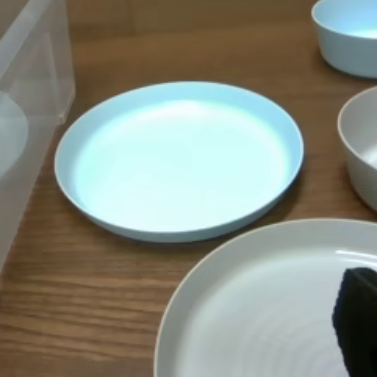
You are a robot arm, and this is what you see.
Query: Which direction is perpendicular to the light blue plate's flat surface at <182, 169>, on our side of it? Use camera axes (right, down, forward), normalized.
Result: (-0.07, -0.75, -0.66)
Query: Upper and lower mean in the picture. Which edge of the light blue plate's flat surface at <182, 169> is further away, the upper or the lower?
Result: The upper edge
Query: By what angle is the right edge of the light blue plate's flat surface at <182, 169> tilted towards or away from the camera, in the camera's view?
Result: 7 degrees towards the camera
